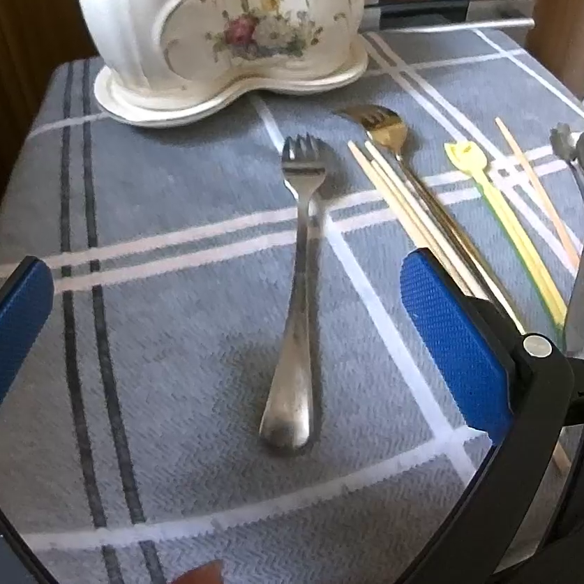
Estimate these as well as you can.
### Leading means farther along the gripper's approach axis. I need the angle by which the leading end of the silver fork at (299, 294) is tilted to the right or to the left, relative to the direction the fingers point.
9° to the right

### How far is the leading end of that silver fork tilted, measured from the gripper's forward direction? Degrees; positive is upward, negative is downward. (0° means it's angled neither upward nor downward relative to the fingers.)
26

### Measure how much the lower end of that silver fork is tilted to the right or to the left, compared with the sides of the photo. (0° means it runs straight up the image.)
3° to the left

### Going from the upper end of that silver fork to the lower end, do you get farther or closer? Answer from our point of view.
Closer

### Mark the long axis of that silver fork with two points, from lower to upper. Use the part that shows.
(288, 450) and (303, 134)

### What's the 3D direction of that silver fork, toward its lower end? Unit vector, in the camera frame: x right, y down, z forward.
(-0.04, 0.88, -0.48)

